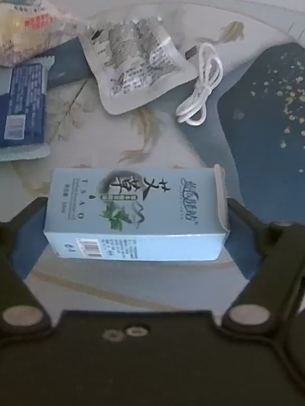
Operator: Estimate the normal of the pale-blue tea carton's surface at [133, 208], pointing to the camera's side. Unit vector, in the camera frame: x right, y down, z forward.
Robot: x=-0.01, y=-0.48, z=-0.88
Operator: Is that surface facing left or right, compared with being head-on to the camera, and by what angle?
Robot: 3° left
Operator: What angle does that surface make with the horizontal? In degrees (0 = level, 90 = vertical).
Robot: 3°
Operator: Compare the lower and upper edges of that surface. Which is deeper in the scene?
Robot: the upper edge
